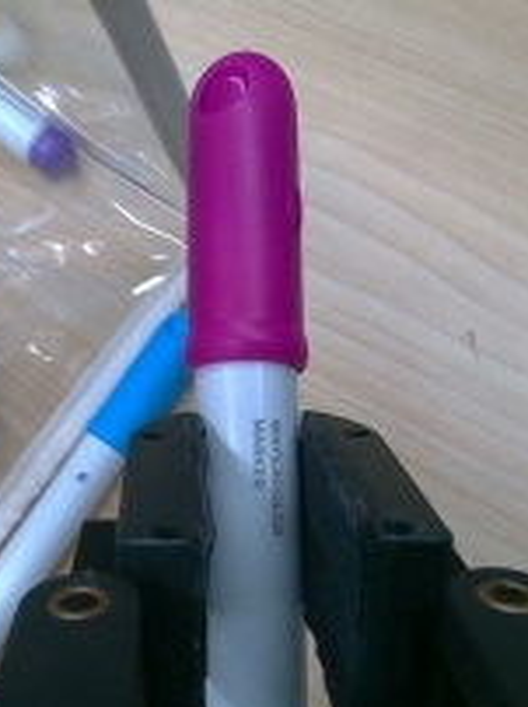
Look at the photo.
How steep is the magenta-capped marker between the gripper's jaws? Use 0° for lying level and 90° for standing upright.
9 deg
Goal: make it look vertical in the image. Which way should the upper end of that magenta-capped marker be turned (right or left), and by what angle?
turn it right by 1 deg
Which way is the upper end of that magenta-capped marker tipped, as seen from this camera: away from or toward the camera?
away from the camera
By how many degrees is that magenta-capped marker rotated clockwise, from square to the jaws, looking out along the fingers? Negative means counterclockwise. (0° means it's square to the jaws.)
-1
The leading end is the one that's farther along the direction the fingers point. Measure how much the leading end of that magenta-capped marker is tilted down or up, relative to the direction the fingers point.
up by 64 deg
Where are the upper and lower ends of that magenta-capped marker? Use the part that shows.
(243,53) and (250,370)
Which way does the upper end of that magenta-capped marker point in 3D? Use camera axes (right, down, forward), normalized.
[-0.03, -0.97, 0.23]
